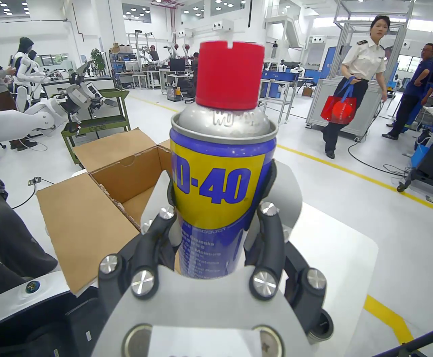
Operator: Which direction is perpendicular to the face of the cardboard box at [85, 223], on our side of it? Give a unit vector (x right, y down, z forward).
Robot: [0.06, -0.80, -0.60]
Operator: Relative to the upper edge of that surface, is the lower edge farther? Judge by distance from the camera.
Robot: no
